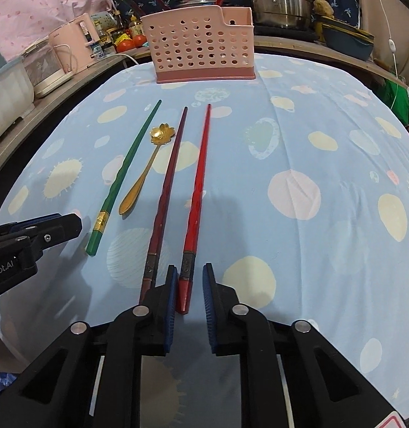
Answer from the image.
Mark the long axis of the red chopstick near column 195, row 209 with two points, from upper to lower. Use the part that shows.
column 209, row 104 and column 181, row 314
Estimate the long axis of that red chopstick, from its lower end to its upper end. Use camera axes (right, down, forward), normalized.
x=0.09, y=-0.83, z=0.55
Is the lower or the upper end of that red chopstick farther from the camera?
upper
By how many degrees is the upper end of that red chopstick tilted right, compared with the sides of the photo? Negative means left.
8
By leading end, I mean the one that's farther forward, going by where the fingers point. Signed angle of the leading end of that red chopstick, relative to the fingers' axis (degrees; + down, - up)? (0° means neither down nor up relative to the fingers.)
-44
